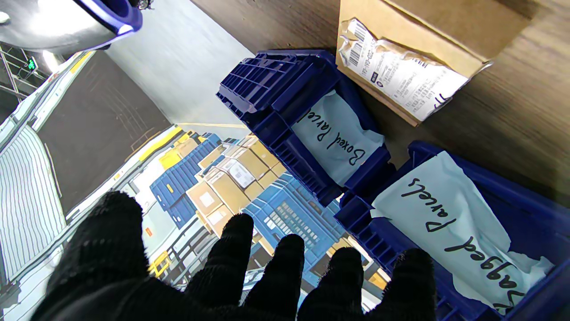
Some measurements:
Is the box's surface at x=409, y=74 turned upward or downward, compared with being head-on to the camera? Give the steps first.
Normal (right, down, forward): (-0.71, 0.70, -0.05)
Result: Downward.
